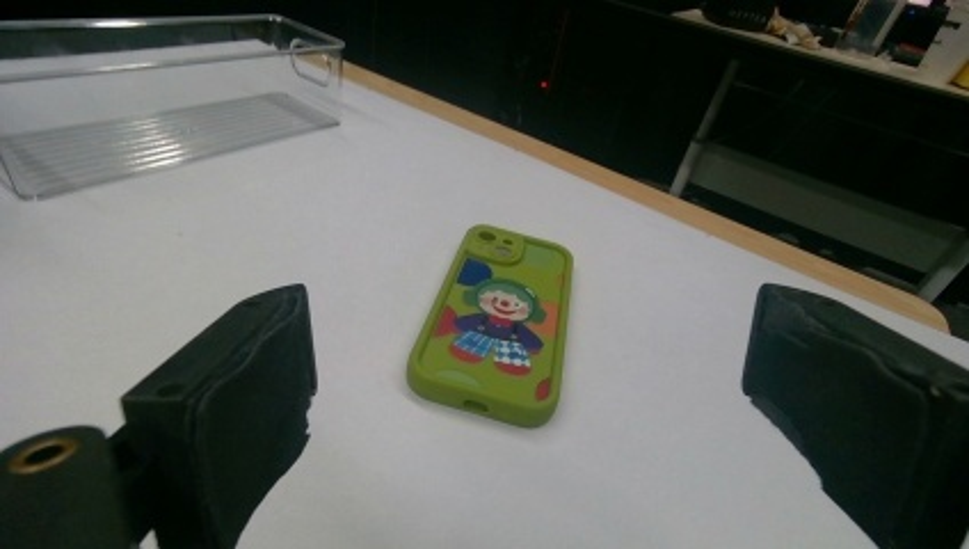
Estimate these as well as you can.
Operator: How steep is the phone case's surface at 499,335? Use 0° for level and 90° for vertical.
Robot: 1°
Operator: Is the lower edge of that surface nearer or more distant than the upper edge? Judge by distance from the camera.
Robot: Nearer
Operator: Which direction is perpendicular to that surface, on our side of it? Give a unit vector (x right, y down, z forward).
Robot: x=0.18, y=-0.79, z=-0.58
